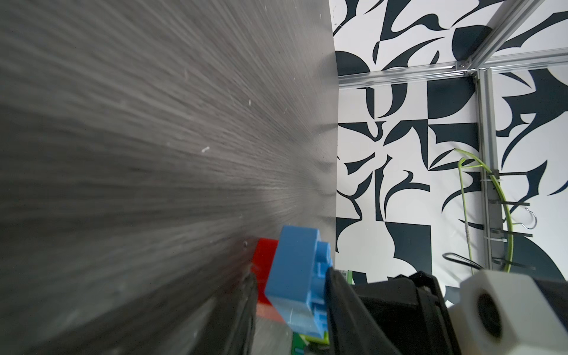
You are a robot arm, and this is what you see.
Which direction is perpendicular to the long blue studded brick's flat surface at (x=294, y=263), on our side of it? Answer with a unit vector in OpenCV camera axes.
(-0.16, -0.63, -0.76)

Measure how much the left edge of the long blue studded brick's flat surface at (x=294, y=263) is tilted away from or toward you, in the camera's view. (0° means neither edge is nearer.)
7° away

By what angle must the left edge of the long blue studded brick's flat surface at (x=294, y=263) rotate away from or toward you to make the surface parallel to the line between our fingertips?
turn it 8° toward me

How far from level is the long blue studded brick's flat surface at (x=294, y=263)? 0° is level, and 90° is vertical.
86°

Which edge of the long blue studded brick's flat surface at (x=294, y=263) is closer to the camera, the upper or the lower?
lower

